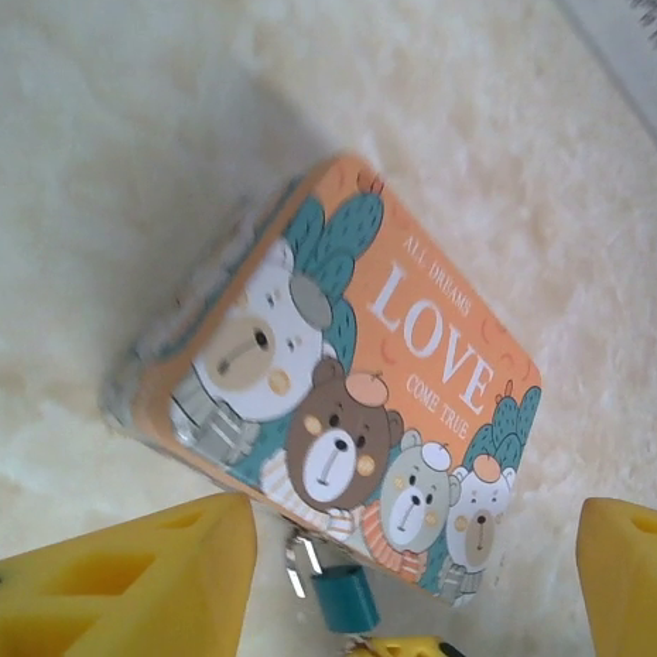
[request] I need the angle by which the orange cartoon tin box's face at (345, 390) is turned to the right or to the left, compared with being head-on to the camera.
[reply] 39° right
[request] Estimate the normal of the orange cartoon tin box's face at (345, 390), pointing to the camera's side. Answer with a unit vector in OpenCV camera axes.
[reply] [0.60, -0.05, -0.80]
